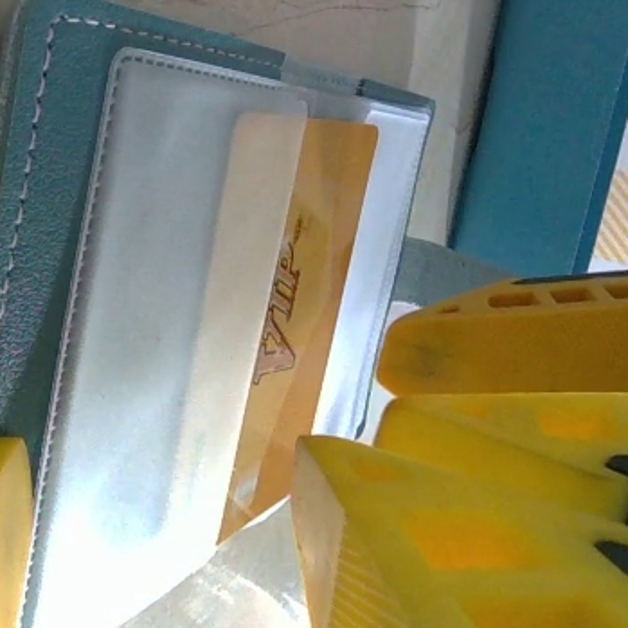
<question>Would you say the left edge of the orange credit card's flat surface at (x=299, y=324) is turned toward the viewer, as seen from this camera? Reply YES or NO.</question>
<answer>YES</answer>
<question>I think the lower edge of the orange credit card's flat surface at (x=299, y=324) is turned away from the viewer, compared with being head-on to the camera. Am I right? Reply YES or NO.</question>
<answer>YES</answer>
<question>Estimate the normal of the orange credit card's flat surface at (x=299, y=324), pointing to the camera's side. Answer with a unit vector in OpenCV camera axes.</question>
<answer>(0.88, 0.30, -0.36)</answer>
